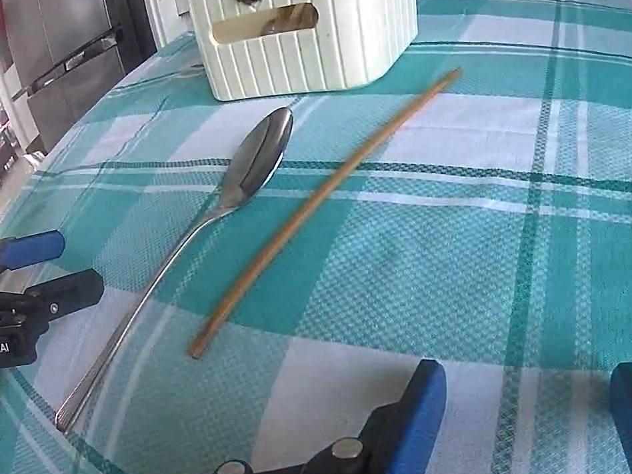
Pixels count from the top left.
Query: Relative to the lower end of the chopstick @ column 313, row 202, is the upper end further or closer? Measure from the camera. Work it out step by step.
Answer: Ends: upper column 460, row 68; lower column 190, row 356
Axis, lower to upper (right, down, forward): [0.61, -0.68, 0.40]
Result: further
